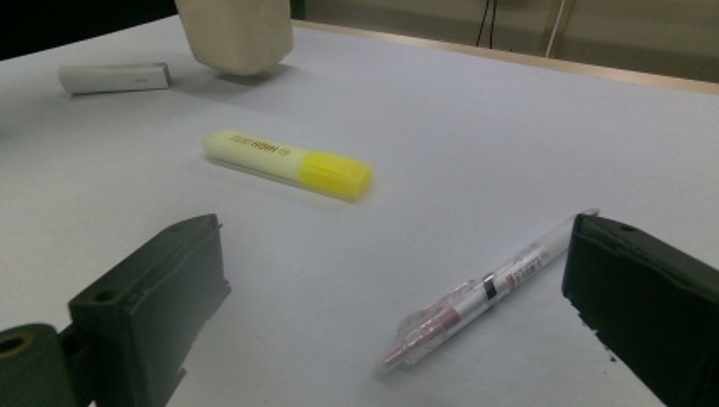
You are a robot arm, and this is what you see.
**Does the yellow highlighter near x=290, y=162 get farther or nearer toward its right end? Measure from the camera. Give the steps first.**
Ends: right x=369, y=185; left x=204, y=138
Axis, left to right (right, down, forward): x=0.91, y=0.28, z=-0.32
Result: nearer

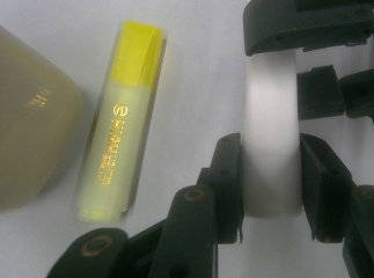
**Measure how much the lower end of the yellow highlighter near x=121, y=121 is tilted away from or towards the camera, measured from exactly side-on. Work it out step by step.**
Ends: lower x=98, y=222; upper x=144, y=22
Axis, upper to lower (right, down, forward): x=-0.18, y=0.98, z=-0.12
Result: towards by 9 degrees

